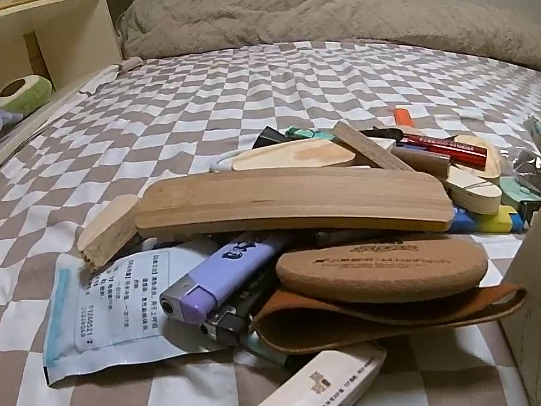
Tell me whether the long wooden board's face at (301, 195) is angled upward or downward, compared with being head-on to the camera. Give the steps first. Normal (right, down, forward): x=-0.07, y=-0.74, z=-0.67
Result: Up
